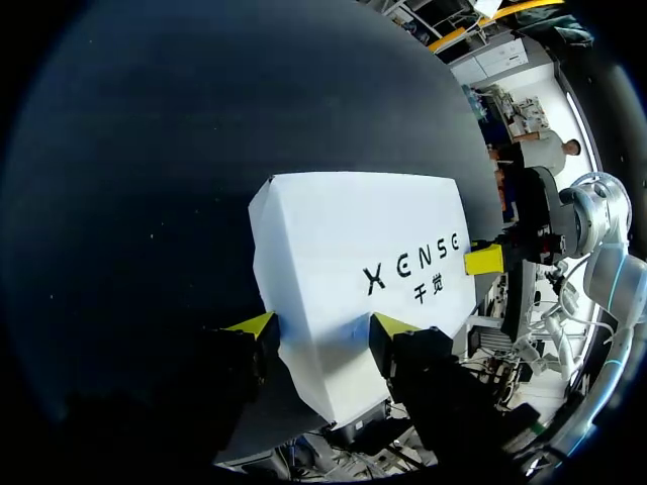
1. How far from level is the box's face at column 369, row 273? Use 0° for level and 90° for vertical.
1 degree.
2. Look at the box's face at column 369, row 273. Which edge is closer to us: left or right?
The left edge.
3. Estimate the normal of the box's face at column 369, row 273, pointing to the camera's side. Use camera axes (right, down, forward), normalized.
(0.51, -0.07, -0.86)
